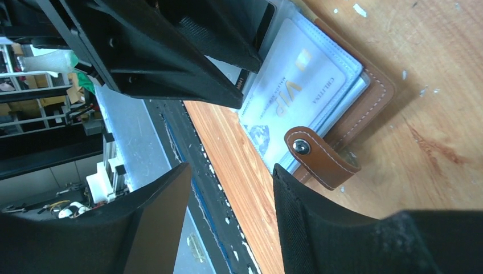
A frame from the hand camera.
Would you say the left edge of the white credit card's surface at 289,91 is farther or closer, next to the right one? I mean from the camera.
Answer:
farther
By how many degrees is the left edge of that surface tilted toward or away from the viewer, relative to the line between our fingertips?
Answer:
away by 54°
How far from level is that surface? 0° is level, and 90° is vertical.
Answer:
3°
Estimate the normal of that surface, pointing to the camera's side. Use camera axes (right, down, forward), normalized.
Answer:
x=-0.80, y=0.20, z=-0.56
